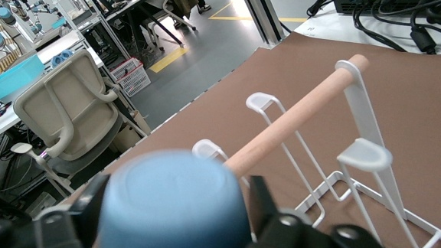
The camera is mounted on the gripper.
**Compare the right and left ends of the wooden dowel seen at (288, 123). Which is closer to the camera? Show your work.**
Ends: right (349, 72); left (231, 171)
Axis, left to right (right, down, forward): x=0.78, y=-0.59, z=0.21
Result: the left end

